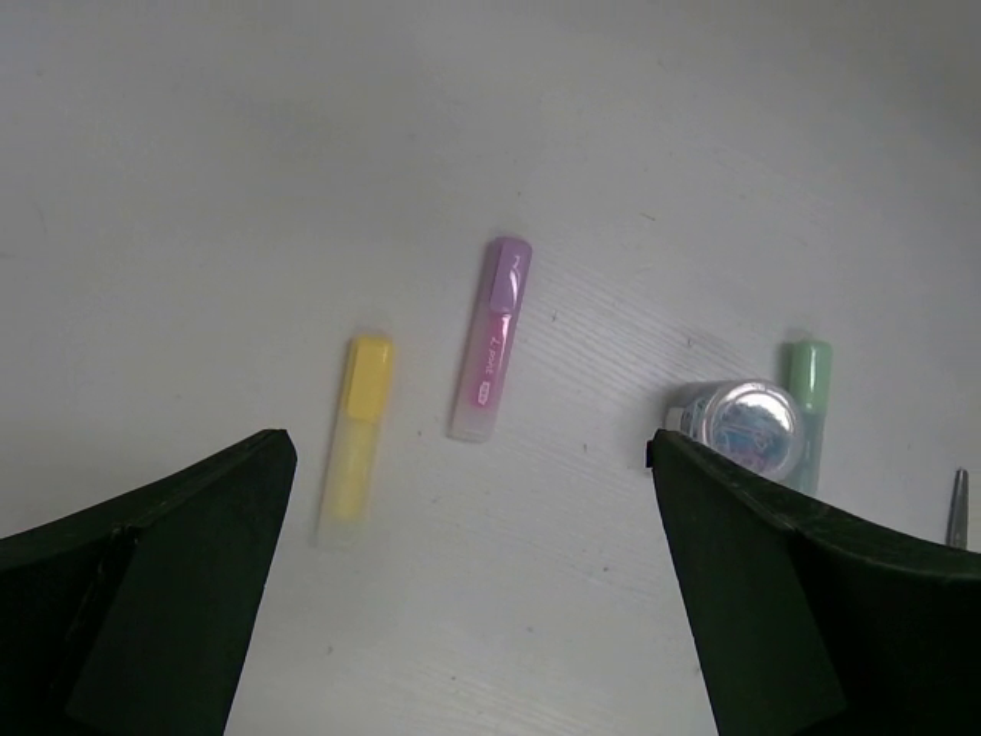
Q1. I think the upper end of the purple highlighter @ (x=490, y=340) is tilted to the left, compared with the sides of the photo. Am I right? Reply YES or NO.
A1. NO

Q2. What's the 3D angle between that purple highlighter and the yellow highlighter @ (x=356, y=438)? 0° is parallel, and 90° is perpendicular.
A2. 4°

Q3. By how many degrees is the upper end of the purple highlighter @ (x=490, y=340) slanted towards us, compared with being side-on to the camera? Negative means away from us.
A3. -6

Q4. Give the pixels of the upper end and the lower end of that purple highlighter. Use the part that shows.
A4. (x=513, y=237) and (x=468, y=440)

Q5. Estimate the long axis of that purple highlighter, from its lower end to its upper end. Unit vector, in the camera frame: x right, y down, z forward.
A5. x=0.21, y=-0.97, z=0.06

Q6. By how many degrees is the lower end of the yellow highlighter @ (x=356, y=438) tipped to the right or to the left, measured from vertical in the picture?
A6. 10° to the left

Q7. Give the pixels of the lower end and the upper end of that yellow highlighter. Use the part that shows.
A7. (x=337, y=546) and (x=375, y=334)

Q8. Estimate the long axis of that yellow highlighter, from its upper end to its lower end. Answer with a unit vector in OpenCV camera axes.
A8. x=-0.18, y=0.98, z=-0.01

